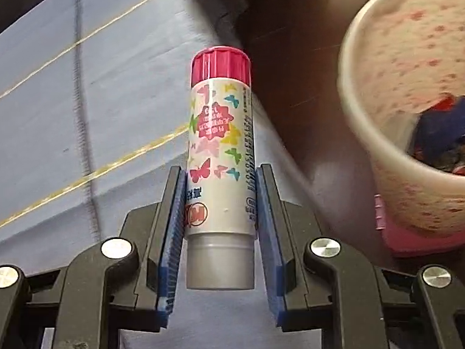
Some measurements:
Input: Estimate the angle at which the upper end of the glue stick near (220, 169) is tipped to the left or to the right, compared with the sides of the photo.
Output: 0°.
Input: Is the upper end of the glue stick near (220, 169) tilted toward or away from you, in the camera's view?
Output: Away.
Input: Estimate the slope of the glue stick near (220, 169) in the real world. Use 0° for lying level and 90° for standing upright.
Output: 6°.
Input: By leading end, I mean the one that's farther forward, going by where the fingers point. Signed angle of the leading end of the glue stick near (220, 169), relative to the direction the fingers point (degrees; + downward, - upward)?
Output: -43
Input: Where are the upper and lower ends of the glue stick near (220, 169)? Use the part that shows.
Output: (221, 46) and (220, 290)
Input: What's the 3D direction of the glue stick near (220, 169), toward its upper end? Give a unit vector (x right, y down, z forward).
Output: [-0.01, -0.95, 0.32]
